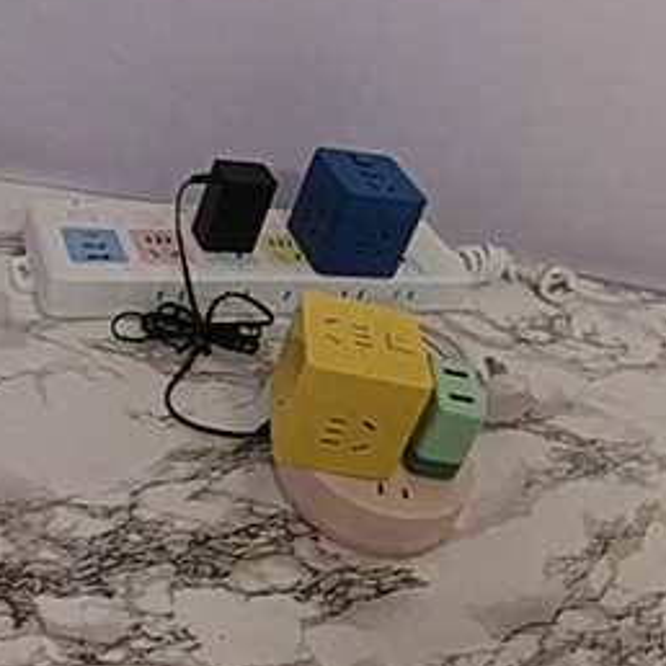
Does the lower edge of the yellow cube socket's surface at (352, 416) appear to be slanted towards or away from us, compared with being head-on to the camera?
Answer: away from us
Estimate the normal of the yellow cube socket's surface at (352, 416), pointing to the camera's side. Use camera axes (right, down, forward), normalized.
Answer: (0.07, 0.58, -0.81)
